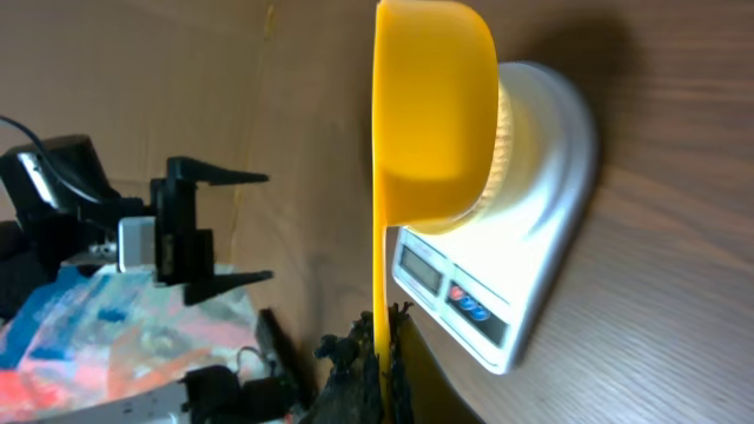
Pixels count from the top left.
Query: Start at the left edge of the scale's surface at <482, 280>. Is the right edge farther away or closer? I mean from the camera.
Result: closer
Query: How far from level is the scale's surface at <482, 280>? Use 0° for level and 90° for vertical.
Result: 5°
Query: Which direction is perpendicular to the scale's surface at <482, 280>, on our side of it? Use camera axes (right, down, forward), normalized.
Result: x=-0.85, y=0.01, z=-0.53
